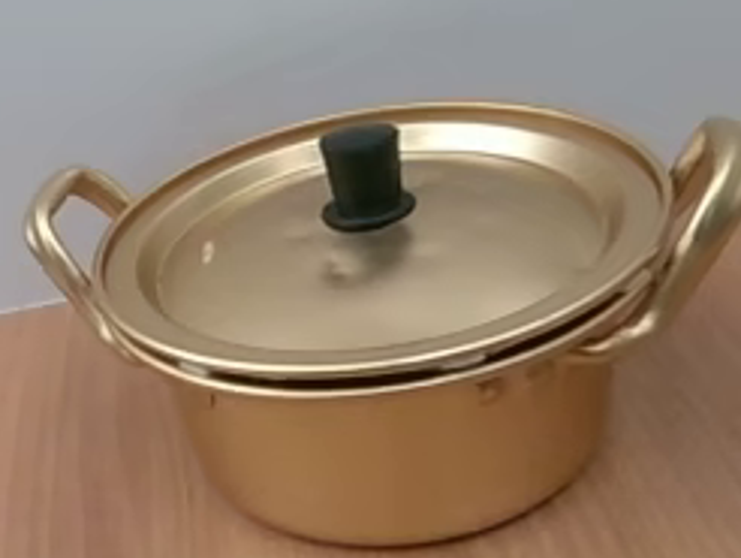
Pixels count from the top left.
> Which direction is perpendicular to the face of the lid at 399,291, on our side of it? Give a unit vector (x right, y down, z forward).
(-0.14, -0.87, -0.48)
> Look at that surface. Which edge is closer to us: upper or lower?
lower
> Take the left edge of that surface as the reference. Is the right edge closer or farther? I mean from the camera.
closer
